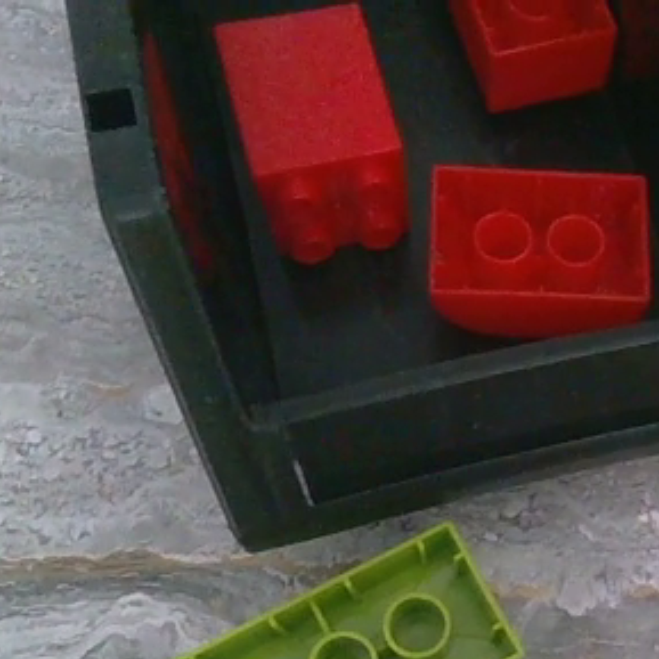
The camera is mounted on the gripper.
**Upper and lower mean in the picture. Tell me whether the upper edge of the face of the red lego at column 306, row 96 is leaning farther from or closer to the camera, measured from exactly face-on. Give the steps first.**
Normal (right, down, forward): (-0.12, -0.44, -0.89)
Result: farther

